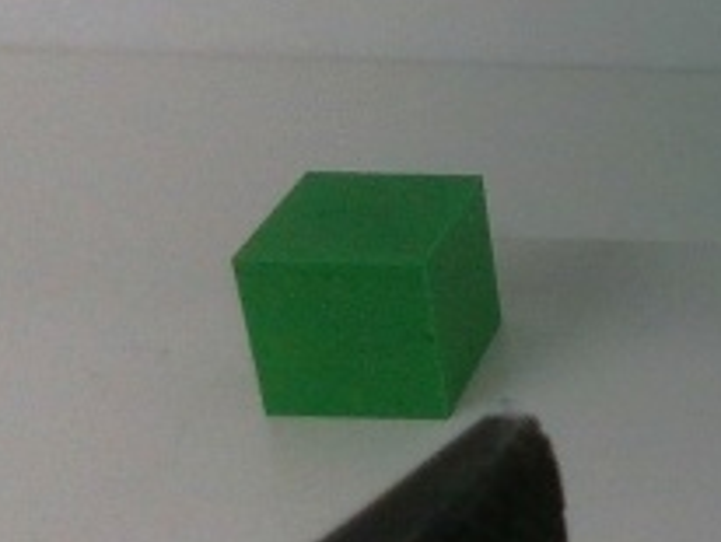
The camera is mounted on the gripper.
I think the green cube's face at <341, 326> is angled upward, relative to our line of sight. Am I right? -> No.
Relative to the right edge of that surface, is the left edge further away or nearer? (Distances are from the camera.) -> Further away.
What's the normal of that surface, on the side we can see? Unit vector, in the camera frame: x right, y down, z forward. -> [-0.32, 0.53, -0.79]
